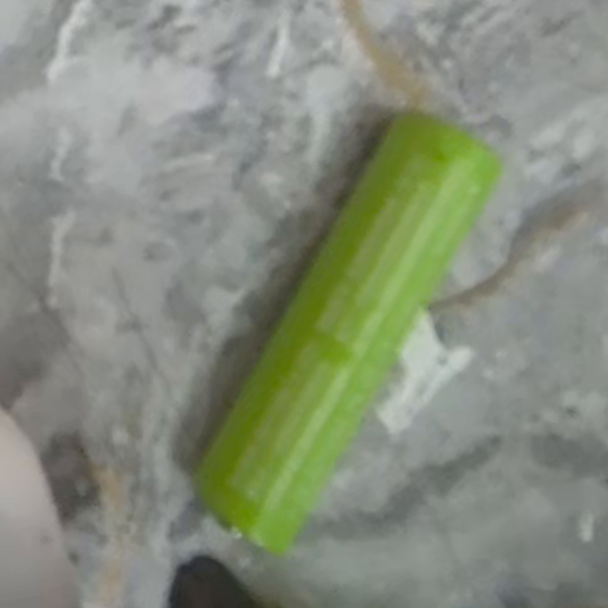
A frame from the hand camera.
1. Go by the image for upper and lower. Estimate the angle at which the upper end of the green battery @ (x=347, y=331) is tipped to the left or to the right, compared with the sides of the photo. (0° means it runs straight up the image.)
To the right by 29°
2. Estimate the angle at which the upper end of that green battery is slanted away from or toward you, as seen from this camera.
Toward me by 2°
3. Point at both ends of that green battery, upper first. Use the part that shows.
(x=459, y=128) and (x=236, y=532)
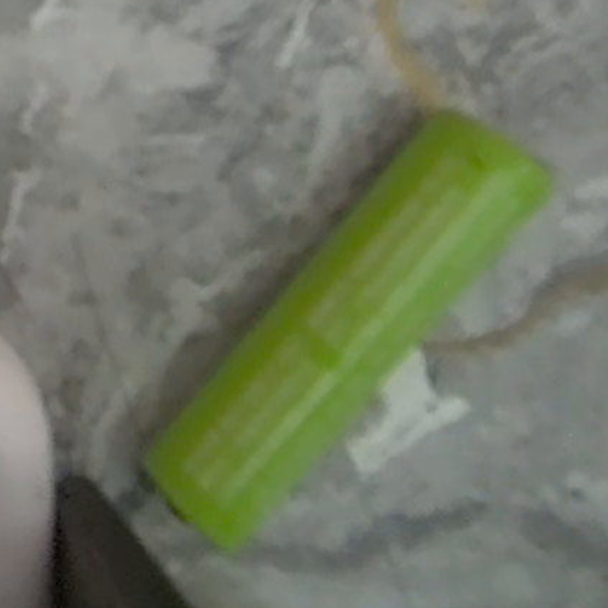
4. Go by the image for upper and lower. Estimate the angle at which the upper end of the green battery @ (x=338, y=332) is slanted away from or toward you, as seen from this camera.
0°
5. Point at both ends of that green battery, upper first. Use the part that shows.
(x=507, y=139) and (x=179, y=514)
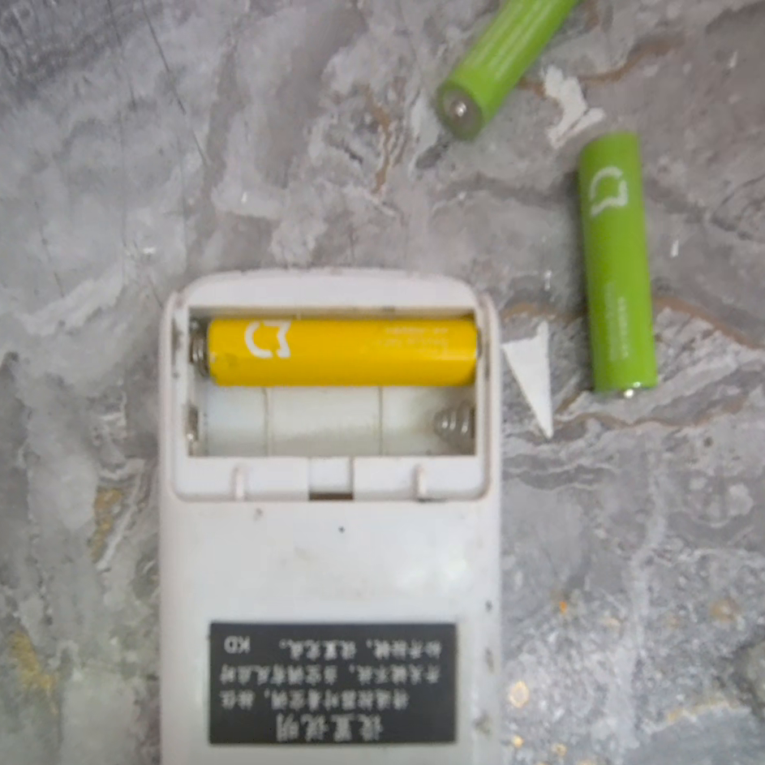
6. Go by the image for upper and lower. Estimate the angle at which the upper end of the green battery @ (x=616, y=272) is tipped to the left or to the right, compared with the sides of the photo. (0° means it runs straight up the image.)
To the left by 3°
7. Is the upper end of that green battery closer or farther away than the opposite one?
Farther away
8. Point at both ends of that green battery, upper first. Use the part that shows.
(x=609, y=133) and (x=622, y=396)
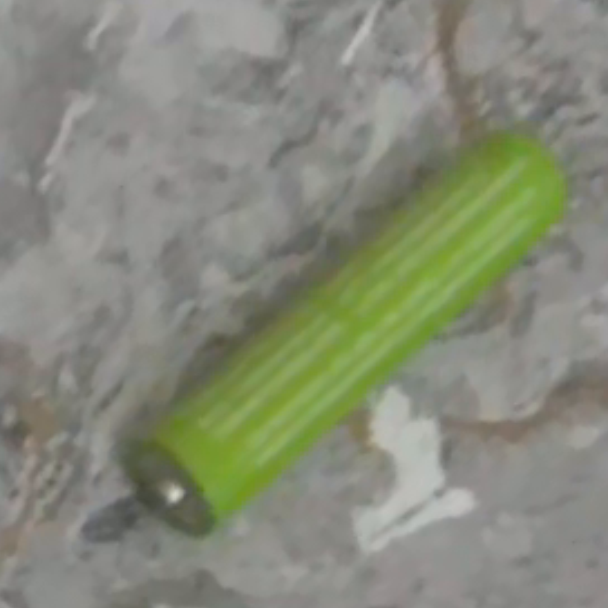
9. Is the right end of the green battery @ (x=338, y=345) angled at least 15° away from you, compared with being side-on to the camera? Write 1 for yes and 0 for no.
1
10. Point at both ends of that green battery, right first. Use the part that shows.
(x=553, y=159) and (x=151, y=507)
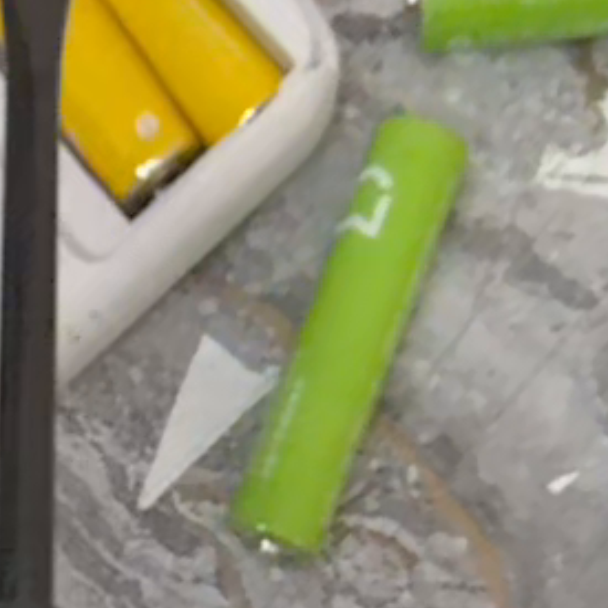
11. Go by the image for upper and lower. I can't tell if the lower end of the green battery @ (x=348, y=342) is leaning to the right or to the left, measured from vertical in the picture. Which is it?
To the left
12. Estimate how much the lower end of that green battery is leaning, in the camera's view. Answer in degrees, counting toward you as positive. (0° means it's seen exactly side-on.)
23
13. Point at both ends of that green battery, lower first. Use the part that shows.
(x=269, y=544) and (x=434, y=122)
